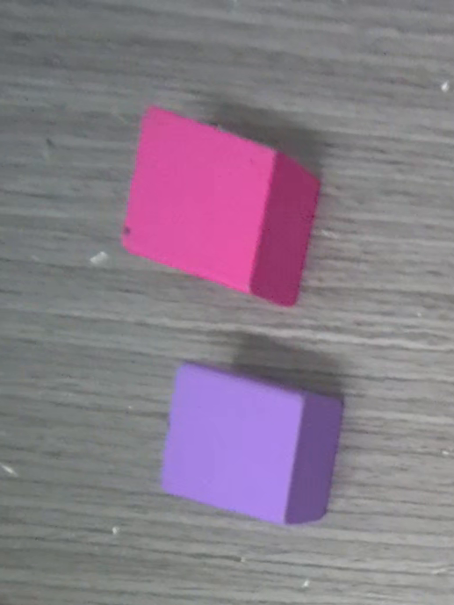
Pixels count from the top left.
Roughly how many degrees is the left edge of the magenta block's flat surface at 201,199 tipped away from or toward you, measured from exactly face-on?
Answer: 41 degrees away
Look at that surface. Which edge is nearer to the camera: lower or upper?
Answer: lower
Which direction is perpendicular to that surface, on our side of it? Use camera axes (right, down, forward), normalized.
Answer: (-0.63, -0.15, -0.76)
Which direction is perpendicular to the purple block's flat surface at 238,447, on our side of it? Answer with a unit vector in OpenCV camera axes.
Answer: (-0.63, -0.16, -0.76)
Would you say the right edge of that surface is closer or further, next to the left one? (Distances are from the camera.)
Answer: closer
